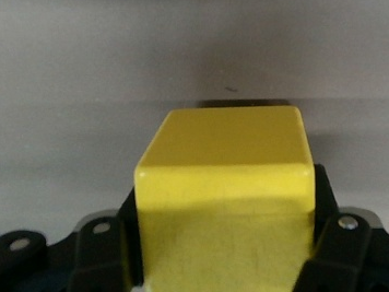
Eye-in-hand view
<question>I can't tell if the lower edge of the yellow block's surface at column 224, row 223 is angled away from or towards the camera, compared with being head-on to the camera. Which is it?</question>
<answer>away</answer>
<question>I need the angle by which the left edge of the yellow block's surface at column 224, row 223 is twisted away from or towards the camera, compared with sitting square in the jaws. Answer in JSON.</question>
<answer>{"direction": "away", "degrees": 1}</answer>
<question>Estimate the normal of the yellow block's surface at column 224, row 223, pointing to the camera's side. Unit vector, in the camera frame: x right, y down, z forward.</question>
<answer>[-0.16, 0.36, -0.92]</answer>
